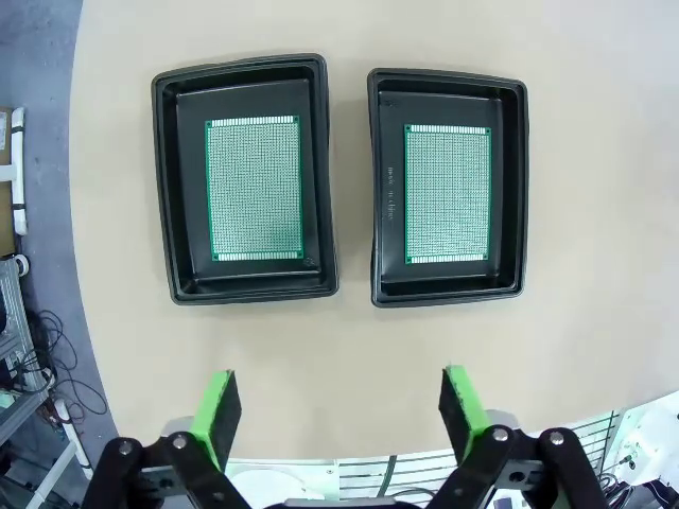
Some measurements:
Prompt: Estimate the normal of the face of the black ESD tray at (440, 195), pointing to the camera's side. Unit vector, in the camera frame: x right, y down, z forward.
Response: [0.06, 0.22, -0.97]

